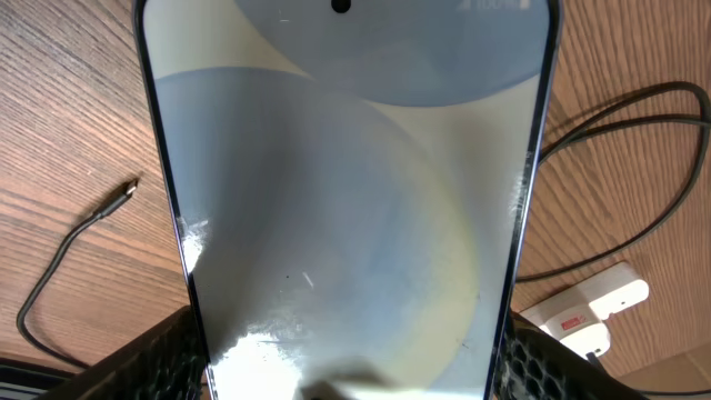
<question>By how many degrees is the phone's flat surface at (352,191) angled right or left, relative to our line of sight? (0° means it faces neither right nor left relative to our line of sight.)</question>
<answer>3 deg left</answer>
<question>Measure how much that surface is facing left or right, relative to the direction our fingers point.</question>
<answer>2 deg left</answer>
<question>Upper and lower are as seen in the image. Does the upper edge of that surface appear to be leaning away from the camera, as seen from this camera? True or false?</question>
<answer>false</answer>
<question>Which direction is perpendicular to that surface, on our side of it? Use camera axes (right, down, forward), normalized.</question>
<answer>(-0.04, 0.35, -0.94)</answer>
